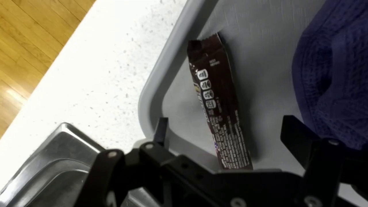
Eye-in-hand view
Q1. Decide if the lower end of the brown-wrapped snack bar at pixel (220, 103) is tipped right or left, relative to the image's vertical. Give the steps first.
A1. Ends: lower (237, 172); upper (204, 36)
Result: right

